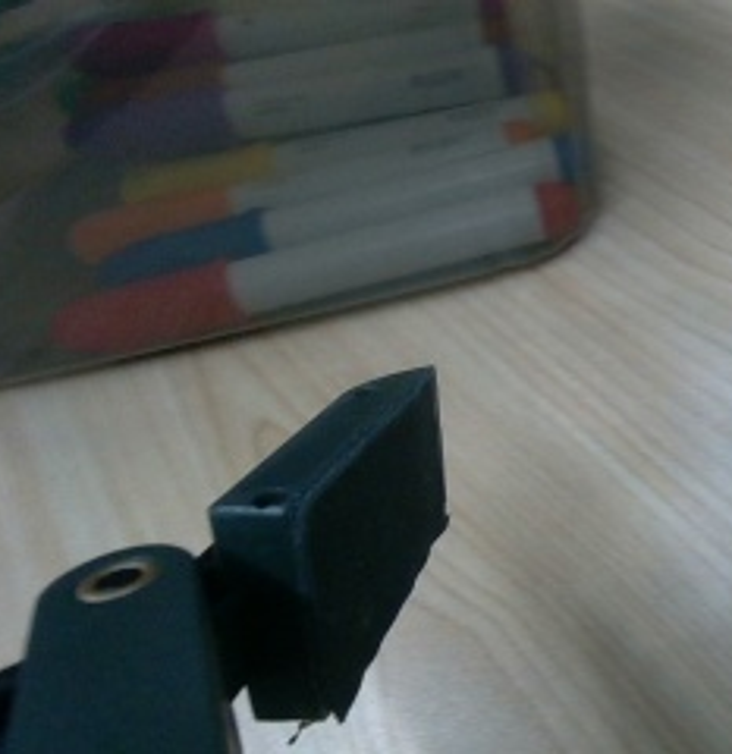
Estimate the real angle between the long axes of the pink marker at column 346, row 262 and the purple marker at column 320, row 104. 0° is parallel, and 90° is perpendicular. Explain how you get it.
Ends: right column 578, row 202; left column 54, row 339
Axis, left to right (right, down, forward): x=0.91, y=-0.26, z=-0.31
Other ends: right column 526, row 65; left column 73, row 150
Other axis, left to right: x=0.93, y=-0.22, z=-0.29
Result: 3°
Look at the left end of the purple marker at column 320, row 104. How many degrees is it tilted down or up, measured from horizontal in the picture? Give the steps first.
Ends: left column 73, row 150; right column 526, row 65
Result: Down by 11°
